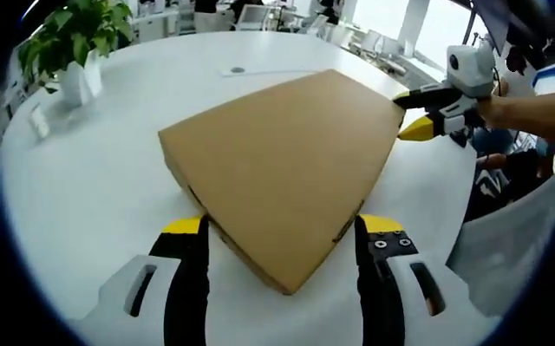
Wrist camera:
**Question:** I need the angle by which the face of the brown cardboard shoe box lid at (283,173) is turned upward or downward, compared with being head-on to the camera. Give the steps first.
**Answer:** Normal (right, down, forward): (0.15, -0.57, -0.81)
Result: upward by 36°

